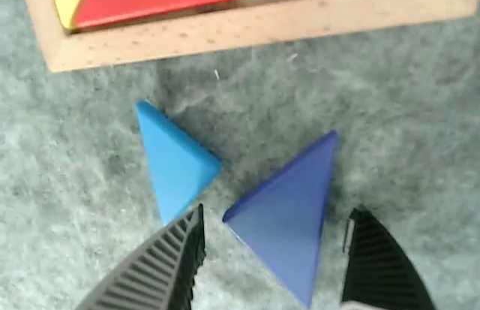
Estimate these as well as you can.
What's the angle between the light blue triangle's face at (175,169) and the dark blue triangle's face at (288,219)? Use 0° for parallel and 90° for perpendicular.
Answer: 2°.
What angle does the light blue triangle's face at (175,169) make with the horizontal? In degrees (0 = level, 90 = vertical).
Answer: 1°.
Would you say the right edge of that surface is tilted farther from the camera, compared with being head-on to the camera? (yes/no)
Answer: No.
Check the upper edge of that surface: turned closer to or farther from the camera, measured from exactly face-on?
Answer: Closer to the camera.
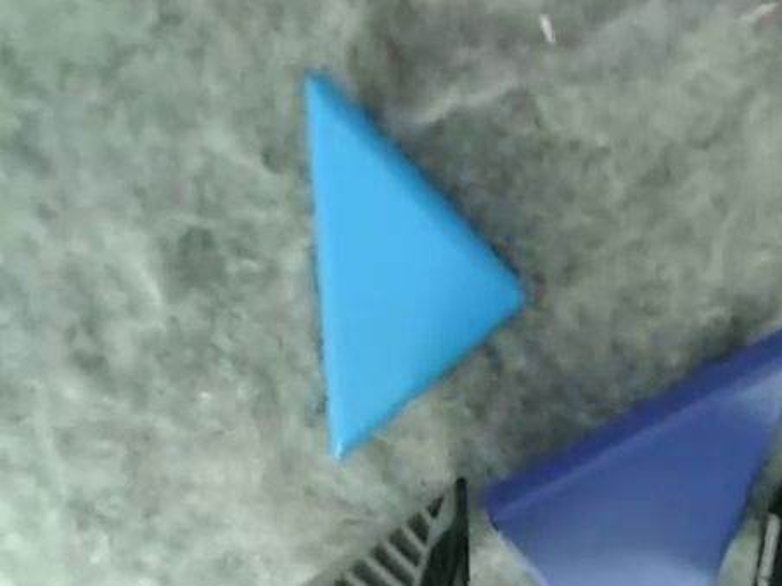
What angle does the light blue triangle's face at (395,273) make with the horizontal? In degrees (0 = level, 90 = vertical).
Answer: 1°.
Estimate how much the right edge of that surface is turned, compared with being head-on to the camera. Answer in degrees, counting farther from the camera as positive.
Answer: -9
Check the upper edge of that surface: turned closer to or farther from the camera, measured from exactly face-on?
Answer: Closer to the camera.
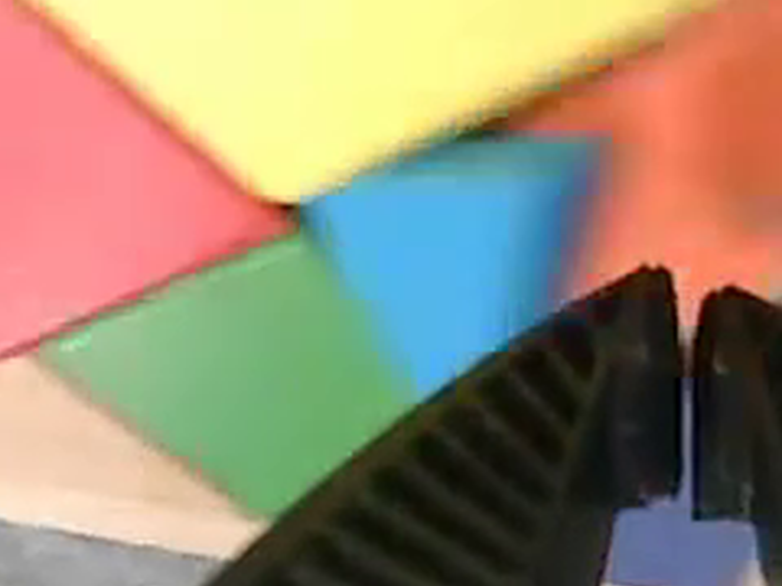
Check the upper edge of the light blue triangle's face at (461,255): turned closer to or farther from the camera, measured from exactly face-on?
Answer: Closer to the camera.
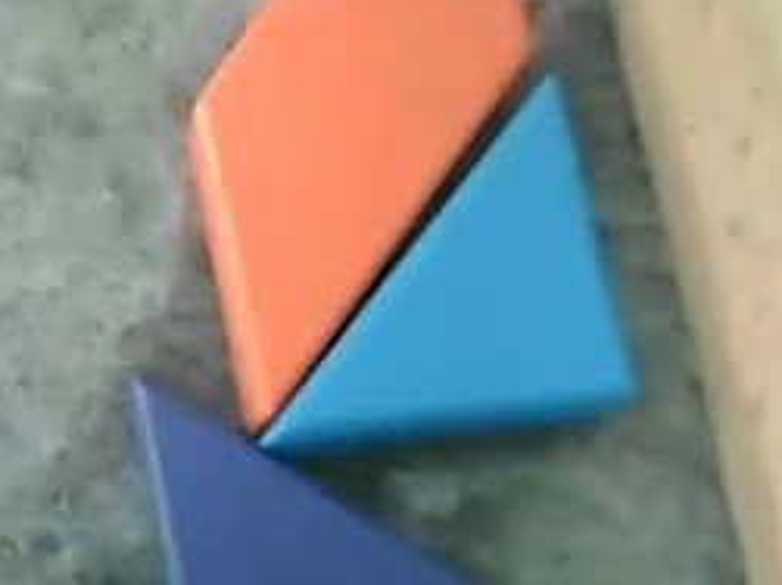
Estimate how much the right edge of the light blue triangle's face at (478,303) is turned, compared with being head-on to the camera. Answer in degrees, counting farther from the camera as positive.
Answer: 10
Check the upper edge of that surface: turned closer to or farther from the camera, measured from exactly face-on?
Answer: Farther from the camera.
